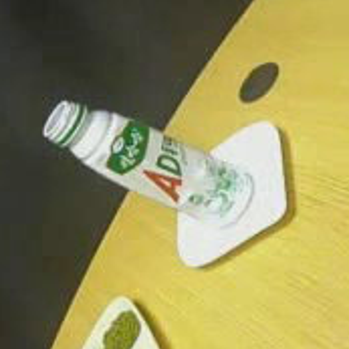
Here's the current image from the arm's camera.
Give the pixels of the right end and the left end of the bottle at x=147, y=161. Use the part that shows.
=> x=244, y=210 and x=49, y=114
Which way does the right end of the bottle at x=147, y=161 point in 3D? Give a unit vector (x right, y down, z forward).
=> [0.82, 0.49, 0.29]
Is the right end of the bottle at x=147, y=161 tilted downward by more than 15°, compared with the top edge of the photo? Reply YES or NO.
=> YES
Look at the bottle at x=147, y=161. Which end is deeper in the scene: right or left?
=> The right end
